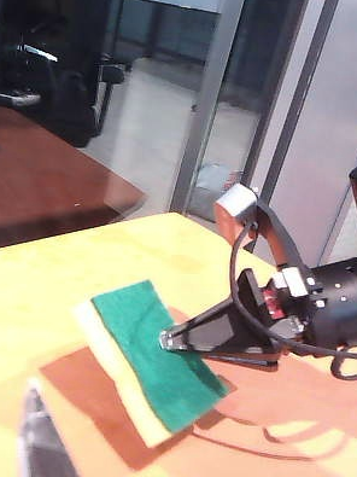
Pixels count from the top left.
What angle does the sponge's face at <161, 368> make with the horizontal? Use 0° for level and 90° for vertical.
32 degrees

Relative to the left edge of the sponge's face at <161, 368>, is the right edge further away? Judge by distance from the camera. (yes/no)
yes

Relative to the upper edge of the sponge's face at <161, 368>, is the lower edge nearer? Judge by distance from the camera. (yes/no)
yes

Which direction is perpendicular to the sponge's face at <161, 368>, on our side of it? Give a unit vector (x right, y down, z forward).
[0.59, -0.52, -0.62]

